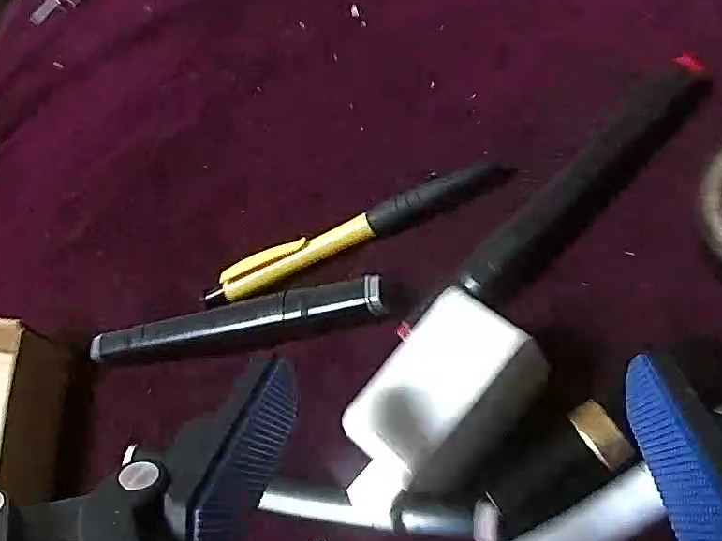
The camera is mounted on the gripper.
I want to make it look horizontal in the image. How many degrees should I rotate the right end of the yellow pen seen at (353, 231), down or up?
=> turn it down by 23 degrees
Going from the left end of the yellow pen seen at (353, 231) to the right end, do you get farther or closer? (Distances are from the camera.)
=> closer
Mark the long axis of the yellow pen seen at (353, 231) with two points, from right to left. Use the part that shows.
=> (505, 166) and (202, 297)
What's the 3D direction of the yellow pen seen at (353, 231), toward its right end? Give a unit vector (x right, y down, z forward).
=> (0.89, -0.37, -0.26)
